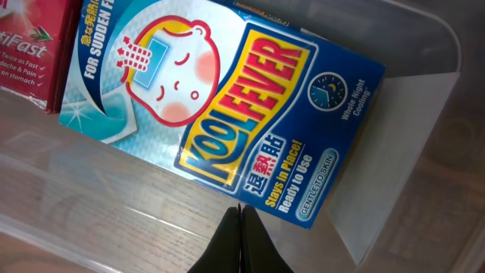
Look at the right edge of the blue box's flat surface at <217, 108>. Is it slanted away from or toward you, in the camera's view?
Toward me
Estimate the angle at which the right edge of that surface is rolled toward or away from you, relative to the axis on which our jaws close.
Toward me by 7°
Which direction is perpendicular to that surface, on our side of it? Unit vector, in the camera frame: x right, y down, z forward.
x=-0.11, y=0.14, z=-0.98
